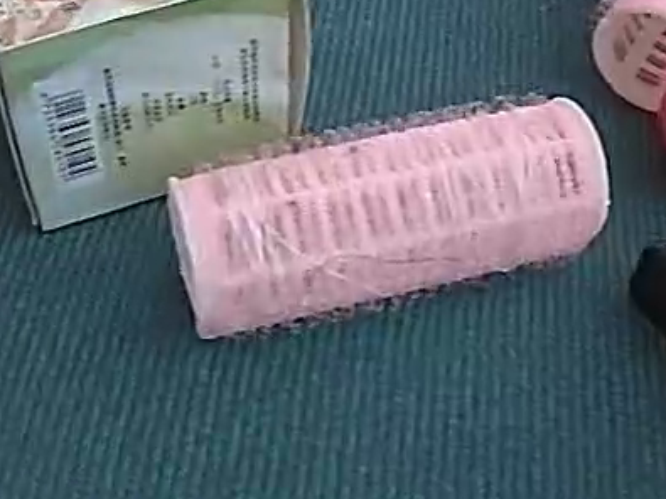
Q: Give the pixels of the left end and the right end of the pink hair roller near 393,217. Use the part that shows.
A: 179,269 and 607,164
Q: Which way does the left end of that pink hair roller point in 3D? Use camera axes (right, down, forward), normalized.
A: x=-0.94, y=0.24, z=-0.25
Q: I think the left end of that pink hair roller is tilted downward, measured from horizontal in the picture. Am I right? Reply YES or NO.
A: YES
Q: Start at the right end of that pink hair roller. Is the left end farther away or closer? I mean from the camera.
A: Closer
